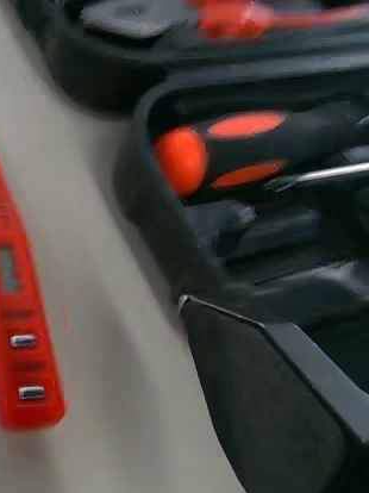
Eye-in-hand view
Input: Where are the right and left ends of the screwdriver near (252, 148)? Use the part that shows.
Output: (367, 122) and (158, 169)
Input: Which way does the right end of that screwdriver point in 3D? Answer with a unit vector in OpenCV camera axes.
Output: x=0.74, y=-0.22, z=0.64
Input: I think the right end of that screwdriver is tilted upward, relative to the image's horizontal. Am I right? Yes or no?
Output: yes
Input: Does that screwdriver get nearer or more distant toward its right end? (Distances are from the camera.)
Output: more distant
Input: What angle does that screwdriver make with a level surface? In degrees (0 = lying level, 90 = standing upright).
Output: 2 degrees
